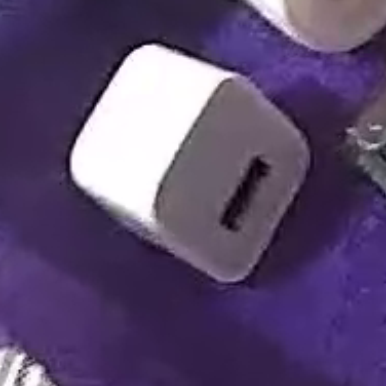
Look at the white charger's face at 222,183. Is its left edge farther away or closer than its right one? closer
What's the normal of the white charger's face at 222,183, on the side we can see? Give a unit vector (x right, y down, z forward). (0.53, 0.24, -0.82)
